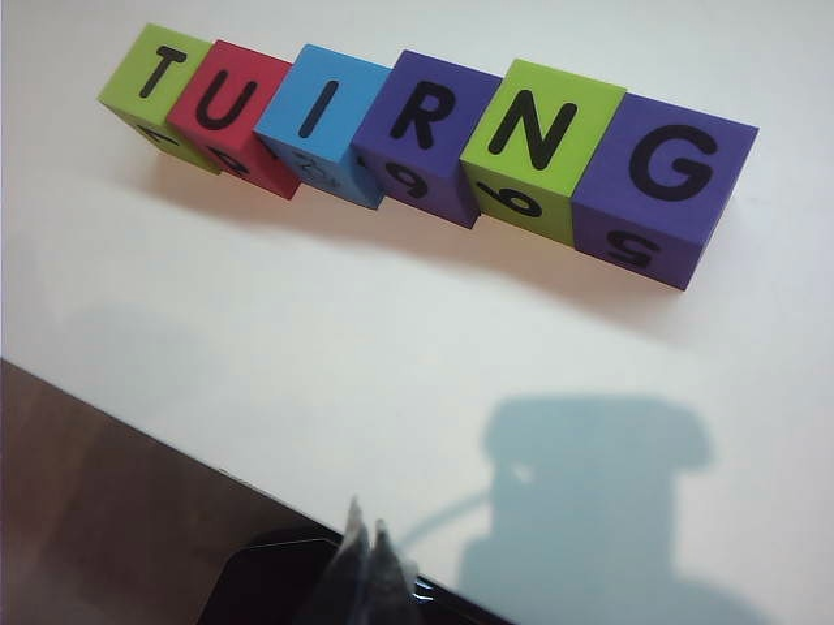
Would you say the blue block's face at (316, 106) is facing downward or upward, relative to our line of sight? Up
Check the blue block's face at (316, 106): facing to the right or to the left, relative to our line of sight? Left
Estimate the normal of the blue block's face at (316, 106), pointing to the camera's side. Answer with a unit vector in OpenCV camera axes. [-0.27, -0.28, -0.92]
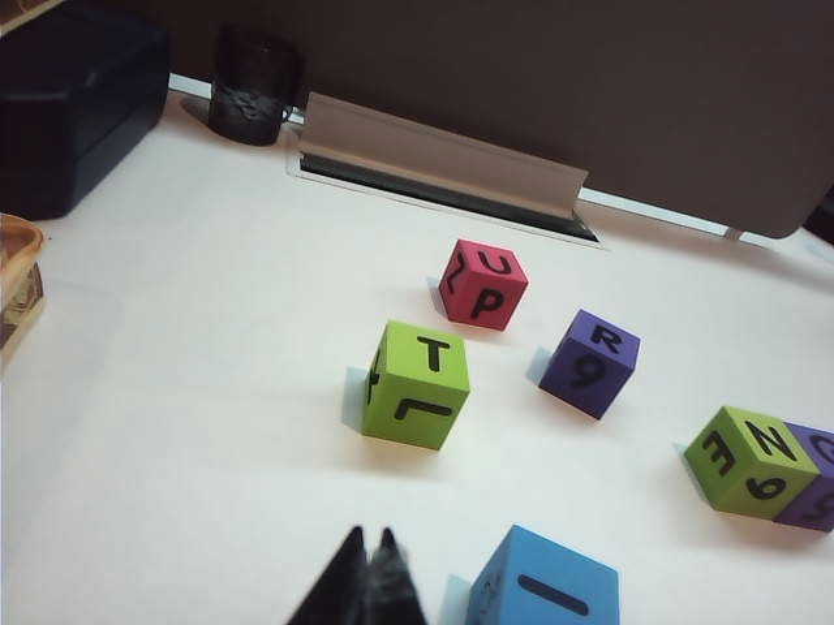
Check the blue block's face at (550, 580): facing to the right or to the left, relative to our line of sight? Right
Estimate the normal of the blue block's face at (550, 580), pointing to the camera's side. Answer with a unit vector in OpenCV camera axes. [0.31, -0.80, -0.52]
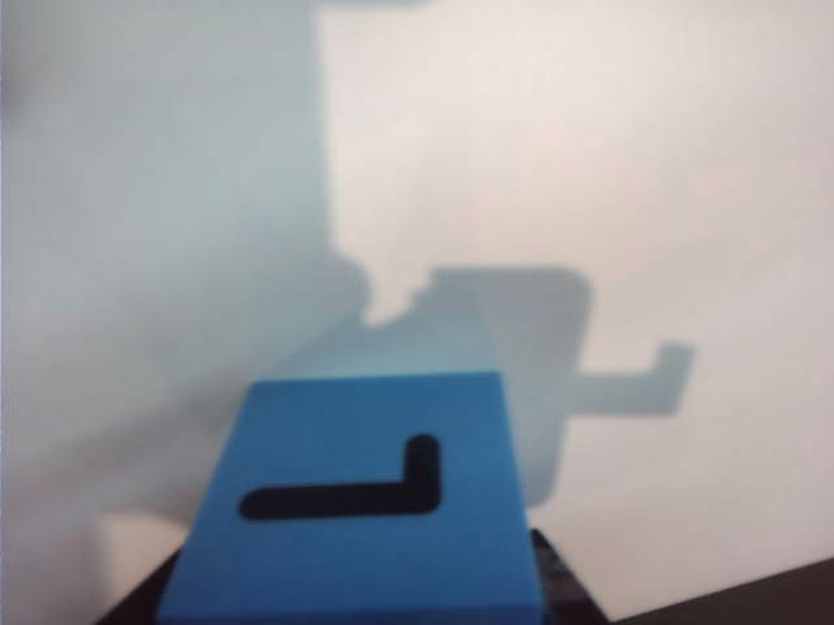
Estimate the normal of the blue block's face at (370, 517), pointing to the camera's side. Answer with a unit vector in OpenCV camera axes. [-0.03, -0.88, -0.47]
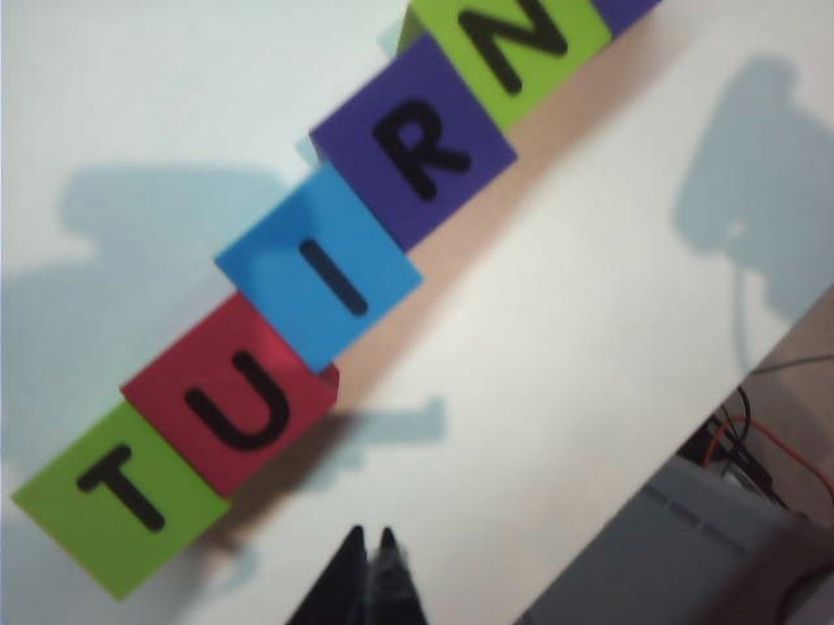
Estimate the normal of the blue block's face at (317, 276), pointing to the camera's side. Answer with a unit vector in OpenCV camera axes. [0.12, 0.13, -0.98]
